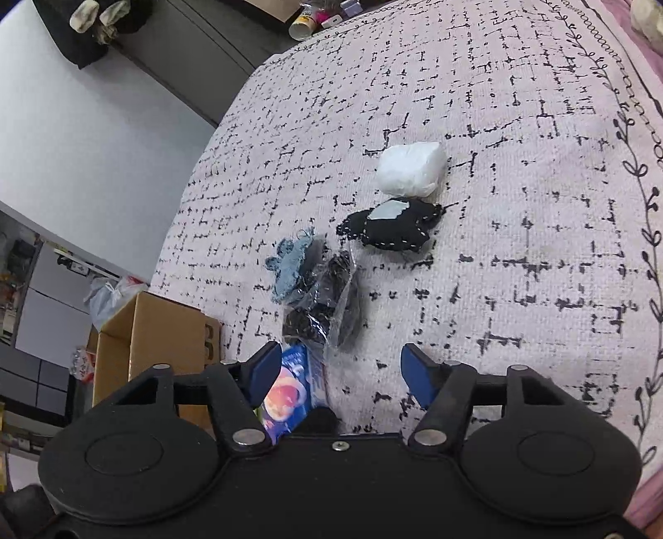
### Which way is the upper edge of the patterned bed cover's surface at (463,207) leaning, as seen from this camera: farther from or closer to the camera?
farther

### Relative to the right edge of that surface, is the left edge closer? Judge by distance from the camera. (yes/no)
no

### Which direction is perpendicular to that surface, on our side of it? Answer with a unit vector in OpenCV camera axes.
[-0.59, -0.37, -0.72]

